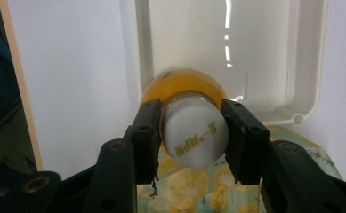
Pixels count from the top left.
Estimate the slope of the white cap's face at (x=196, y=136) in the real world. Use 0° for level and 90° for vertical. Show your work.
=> Normal (right, down, forward): [0.06, 0.13, -0.99]
Up: [0.06, 0.21, -0.97]
Result: 5 deg
